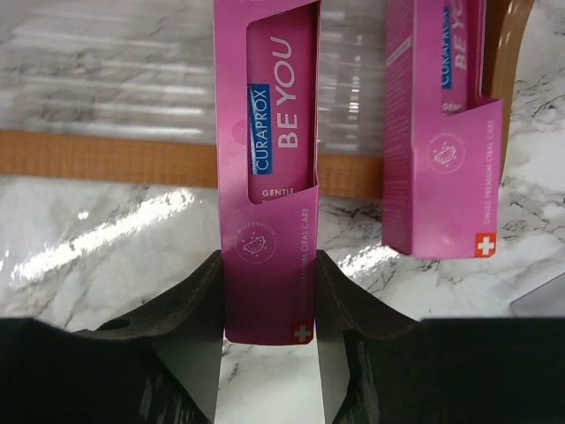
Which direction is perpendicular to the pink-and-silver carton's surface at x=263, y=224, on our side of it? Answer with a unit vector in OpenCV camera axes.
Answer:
x=0.09, y=0.17, z=-0.98
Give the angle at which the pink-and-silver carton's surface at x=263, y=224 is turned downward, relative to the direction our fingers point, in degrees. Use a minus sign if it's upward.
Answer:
-40
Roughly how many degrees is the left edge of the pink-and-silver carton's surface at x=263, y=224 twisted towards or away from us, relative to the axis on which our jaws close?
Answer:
5 degrees towards
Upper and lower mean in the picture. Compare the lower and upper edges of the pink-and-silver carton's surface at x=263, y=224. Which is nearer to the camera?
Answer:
upper
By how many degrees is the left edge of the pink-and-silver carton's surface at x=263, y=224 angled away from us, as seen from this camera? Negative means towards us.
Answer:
-2
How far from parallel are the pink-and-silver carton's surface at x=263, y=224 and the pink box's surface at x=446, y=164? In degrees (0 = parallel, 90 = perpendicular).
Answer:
5 degrees
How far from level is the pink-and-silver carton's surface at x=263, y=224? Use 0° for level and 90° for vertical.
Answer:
3 degrees
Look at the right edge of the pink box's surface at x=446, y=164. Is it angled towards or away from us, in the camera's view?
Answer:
away
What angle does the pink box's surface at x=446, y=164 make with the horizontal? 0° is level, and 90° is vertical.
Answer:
2 degrees
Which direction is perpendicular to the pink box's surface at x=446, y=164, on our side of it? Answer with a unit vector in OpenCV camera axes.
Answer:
x=0.08, y=0.07, z=-0.99
